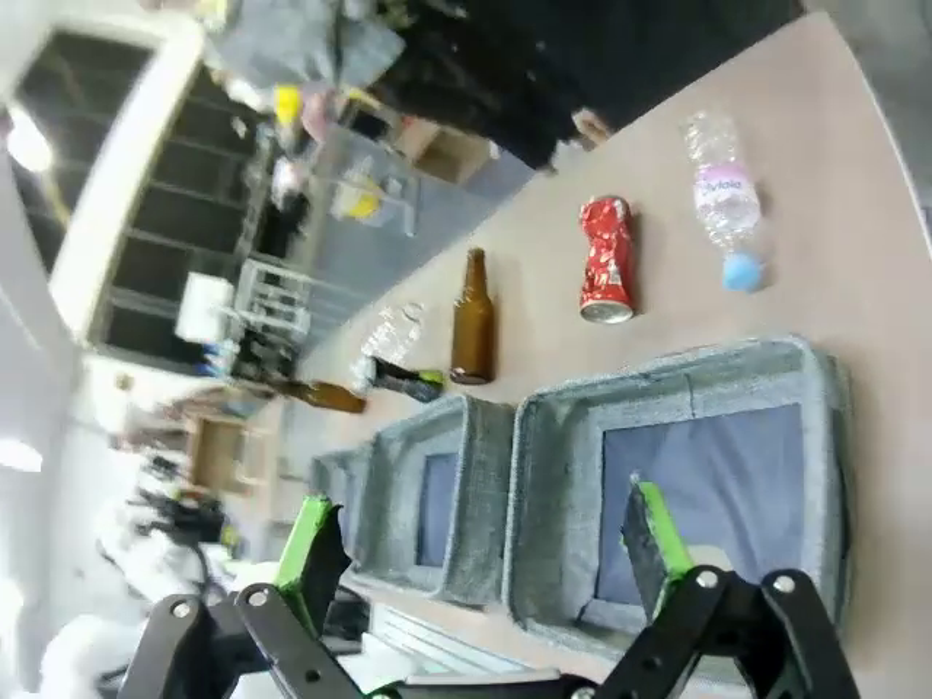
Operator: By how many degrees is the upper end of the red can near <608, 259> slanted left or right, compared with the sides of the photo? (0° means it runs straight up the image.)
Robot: 1° right
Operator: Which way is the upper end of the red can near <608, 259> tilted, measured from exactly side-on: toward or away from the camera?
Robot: away from the camera
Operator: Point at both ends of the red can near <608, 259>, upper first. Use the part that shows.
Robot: <608, 195> and <607, 322>
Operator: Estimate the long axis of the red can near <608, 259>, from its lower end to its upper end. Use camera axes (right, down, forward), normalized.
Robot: x=0.11, y=-0.96, z=0.26
